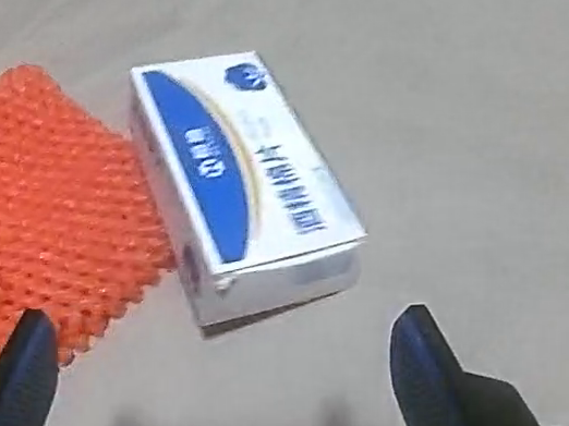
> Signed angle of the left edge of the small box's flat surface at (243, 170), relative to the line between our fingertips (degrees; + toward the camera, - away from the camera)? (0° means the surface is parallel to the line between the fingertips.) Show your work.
Normal (right, down, forward): [0.15, -0.63, -0.77]
Line between the fingertips: [1.00, 0.00, 0.09]
Result: 5
